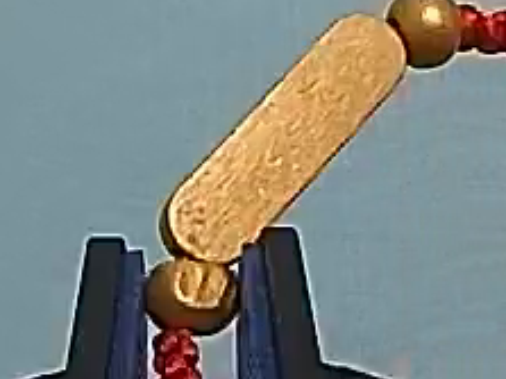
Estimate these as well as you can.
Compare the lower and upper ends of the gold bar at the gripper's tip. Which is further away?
Upper.
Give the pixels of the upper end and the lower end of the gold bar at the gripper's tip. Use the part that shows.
390,25 and 177,259
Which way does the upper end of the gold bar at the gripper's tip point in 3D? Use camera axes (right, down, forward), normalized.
x=0.62, y=-0.68, z=0.39
